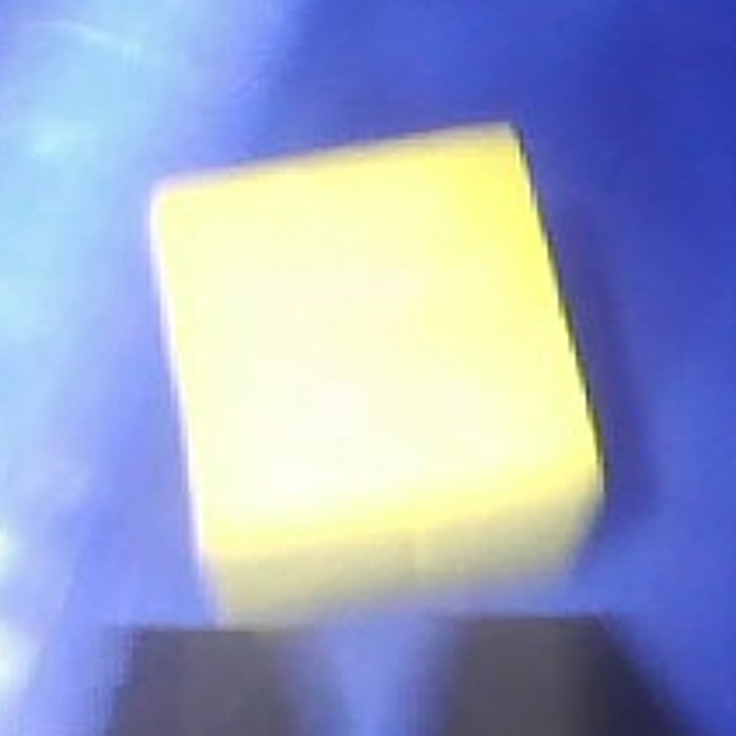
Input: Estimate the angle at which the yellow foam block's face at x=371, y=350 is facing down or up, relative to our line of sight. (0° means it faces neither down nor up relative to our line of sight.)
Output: up by 25°
